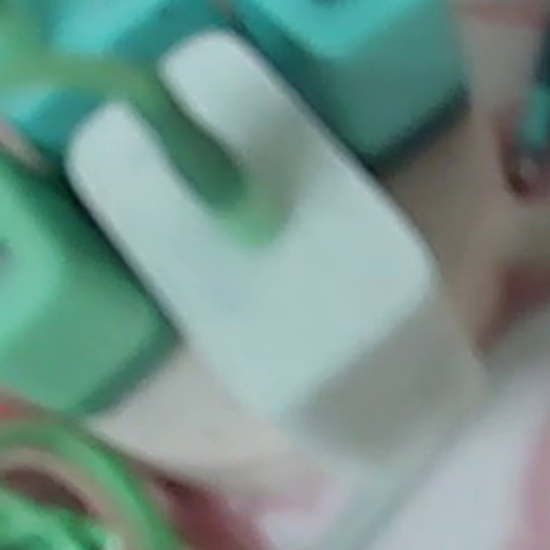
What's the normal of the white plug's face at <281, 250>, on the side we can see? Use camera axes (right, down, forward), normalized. x=-0.25, y=-0.25, z=-0.94
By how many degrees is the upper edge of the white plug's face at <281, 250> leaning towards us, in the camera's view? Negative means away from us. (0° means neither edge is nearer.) -16
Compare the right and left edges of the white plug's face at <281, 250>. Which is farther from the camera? the left edge
